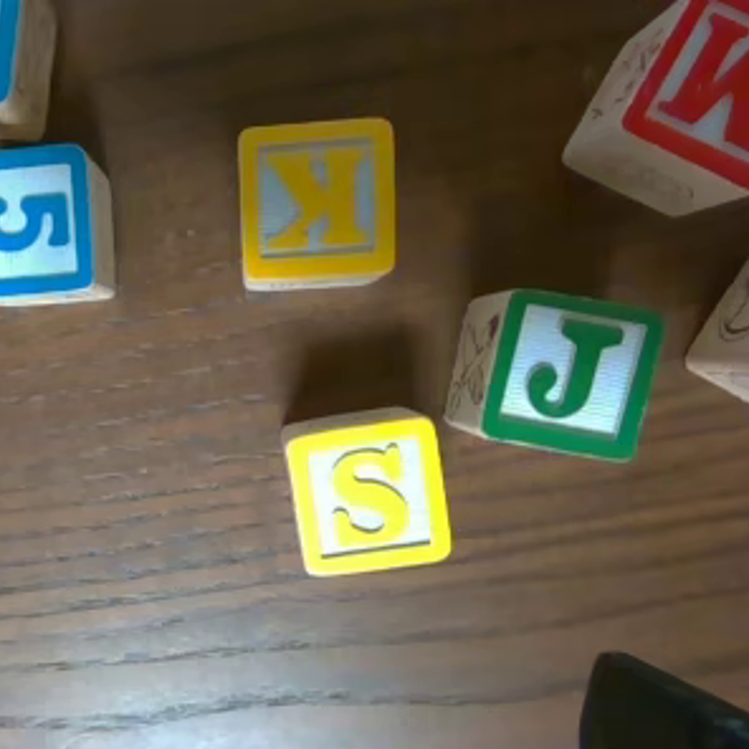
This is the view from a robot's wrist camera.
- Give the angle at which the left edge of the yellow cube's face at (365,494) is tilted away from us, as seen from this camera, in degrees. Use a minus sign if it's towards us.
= -7
